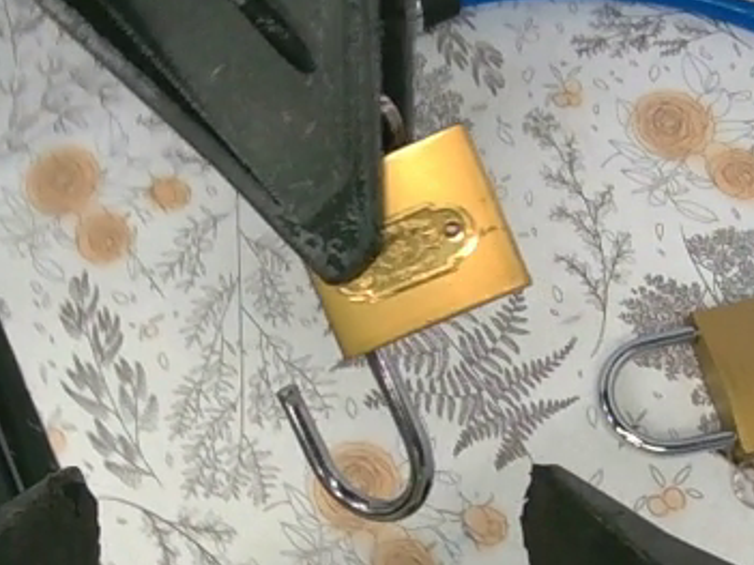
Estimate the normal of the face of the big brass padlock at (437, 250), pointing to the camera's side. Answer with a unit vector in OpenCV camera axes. x=-0.09, y=0.05, z=-0.99
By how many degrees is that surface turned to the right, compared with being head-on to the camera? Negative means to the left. -1
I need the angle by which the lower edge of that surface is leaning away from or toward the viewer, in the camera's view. 1° away from the viewer
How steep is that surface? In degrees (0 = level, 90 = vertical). 29°
